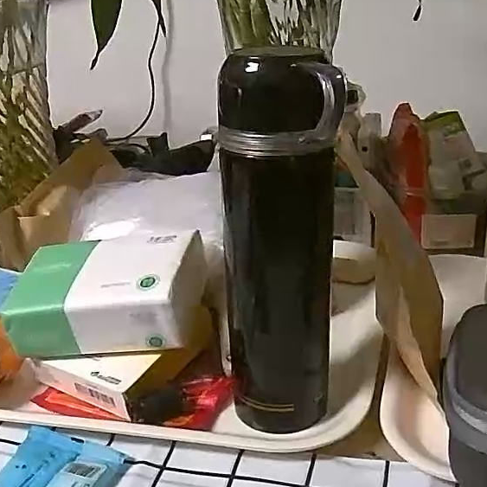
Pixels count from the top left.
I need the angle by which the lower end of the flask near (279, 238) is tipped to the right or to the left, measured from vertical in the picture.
2° to the right
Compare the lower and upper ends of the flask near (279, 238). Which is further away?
the lower end
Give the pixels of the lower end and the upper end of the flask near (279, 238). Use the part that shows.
(285, 433) and (274, 46)
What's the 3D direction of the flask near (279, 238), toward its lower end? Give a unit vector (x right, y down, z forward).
(0.06, 0.90, 0.42)
